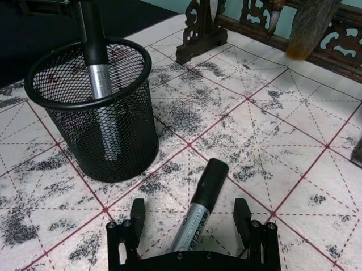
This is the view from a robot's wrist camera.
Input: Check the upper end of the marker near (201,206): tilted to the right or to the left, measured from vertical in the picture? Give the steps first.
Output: Ends: upper (221,161); lower (179,256)
Result: Right
